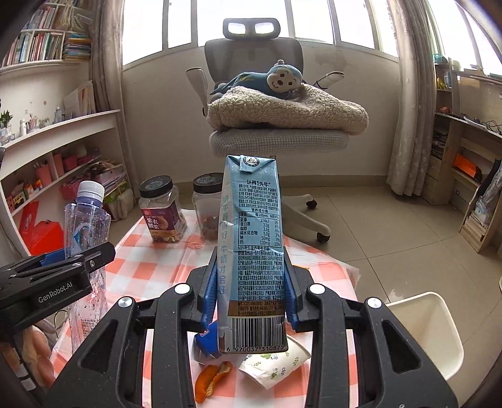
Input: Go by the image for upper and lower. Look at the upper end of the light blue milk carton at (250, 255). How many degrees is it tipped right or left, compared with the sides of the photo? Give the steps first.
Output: Ends: upper (246, 155); lower (255, 353)
Result: 2 degrees left
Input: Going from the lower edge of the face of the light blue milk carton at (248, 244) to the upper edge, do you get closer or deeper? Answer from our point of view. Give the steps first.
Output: Normal (right, down, forward): [0.10, -0.43, -0.90]
Result: deeper
